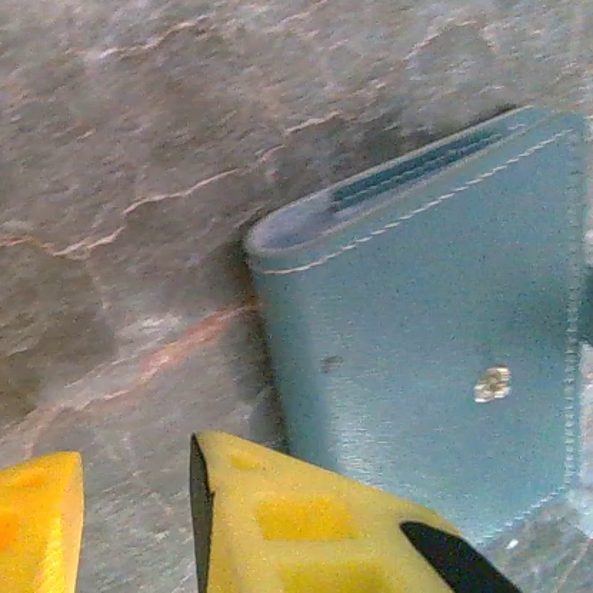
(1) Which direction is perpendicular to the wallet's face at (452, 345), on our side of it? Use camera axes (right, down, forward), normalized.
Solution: (0.55, 0.40, -0.73)
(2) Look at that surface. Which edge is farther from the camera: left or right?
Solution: The right edge.
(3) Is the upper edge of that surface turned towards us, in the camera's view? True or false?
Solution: True.
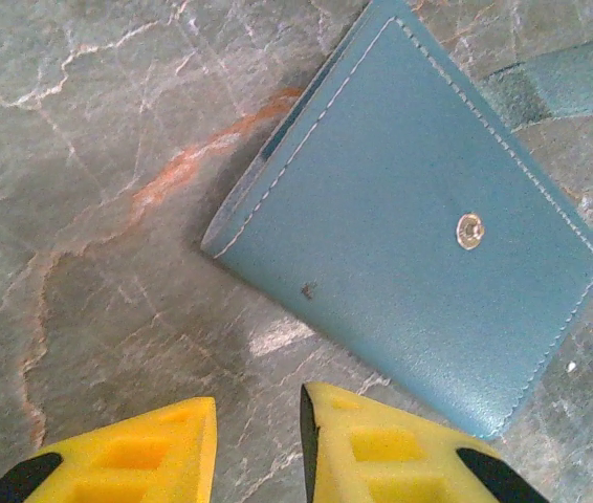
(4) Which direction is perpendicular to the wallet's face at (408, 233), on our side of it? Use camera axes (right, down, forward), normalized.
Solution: (0.39, 0.17, -0.90)
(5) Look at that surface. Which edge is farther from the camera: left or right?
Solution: The right edge.
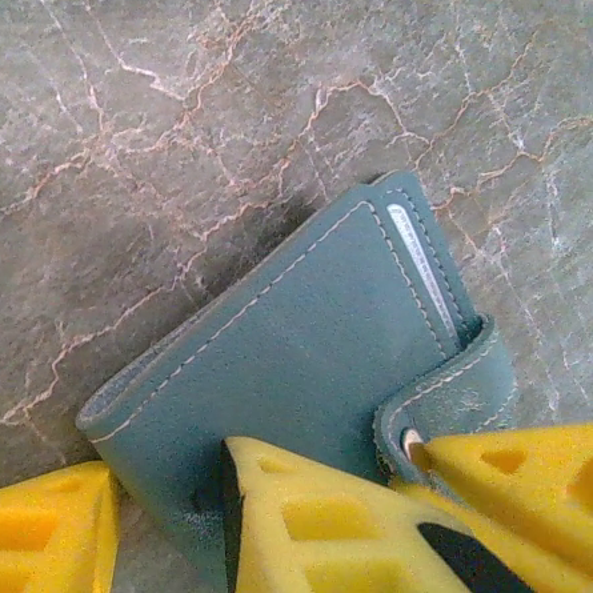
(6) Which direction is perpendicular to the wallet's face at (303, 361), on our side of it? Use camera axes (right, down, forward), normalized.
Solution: (0.60, 0.15, -0.79)
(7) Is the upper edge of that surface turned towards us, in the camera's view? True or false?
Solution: True.
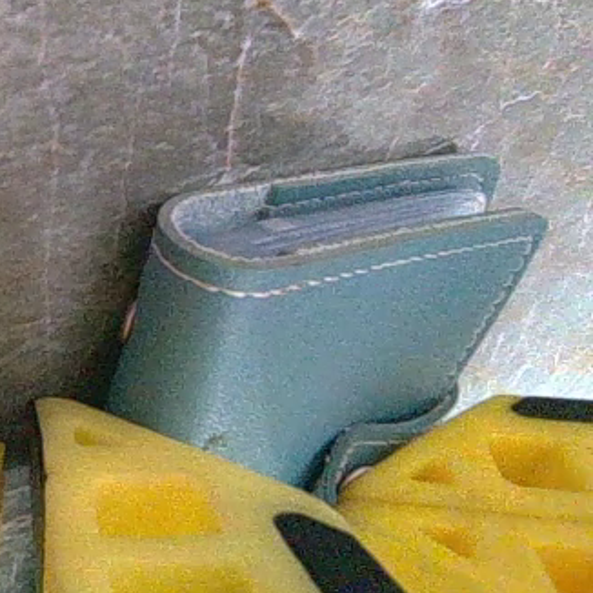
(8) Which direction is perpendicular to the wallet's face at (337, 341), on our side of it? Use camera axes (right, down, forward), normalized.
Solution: (0.70, 0.55, -0.46)
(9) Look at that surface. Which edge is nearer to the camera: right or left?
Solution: The left edge.
